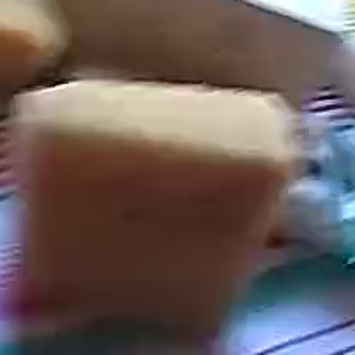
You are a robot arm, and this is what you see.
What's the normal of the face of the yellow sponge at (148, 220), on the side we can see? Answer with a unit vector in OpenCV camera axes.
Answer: x=0.05, y=0.72, z=-0.69
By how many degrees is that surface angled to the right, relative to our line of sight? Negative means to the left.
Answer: 3
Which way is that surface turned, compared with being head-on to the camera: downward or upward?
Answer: down
